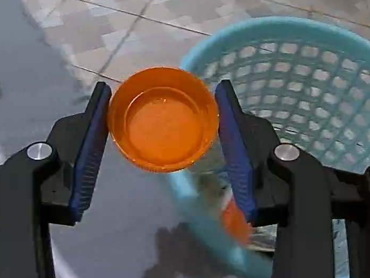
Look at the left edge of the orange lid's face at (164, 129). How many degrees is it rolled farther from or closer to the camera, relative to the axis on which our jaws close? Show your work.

Normal (right, down, forward): (0.10, -0.15, -0.98)
Line between the fingertips: (1.00, -0.01, 0.08)
Result: 1 degree closer to the camera

